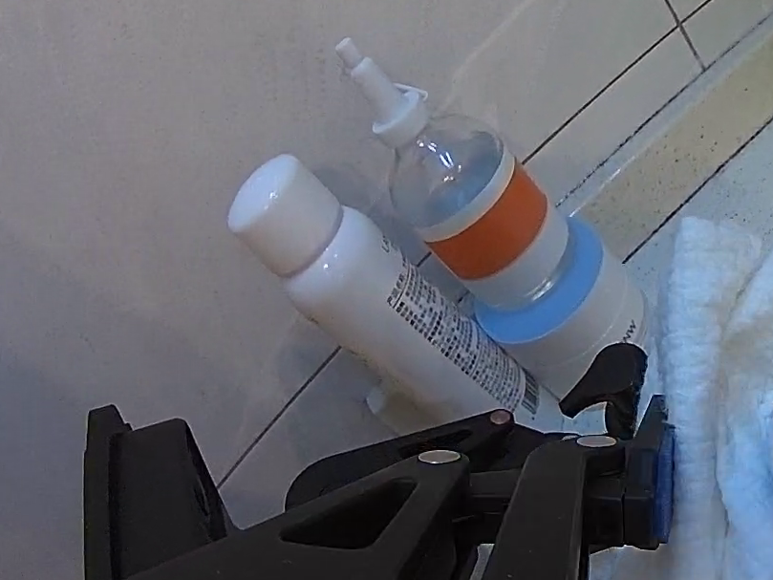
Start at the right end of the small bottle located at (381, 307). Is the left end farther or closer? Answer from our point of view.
closer
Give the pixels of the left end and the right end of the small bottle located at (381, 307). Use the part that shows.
(245, 180) and (527, 425)
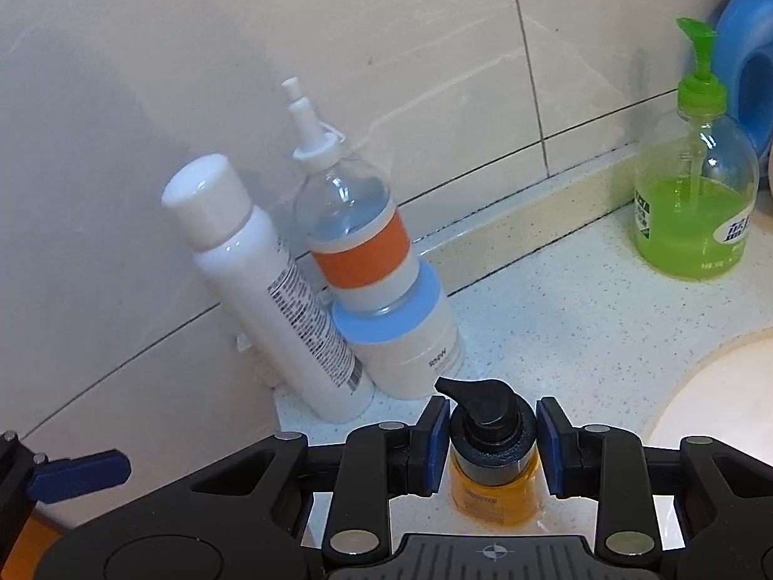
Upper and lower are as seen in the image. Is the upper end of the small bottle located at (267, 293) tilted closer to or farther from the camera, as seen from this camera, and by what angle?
36 degrees closer
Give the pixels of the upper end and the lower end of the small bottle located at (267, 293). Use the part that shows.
(188, 164) and (357, 415)
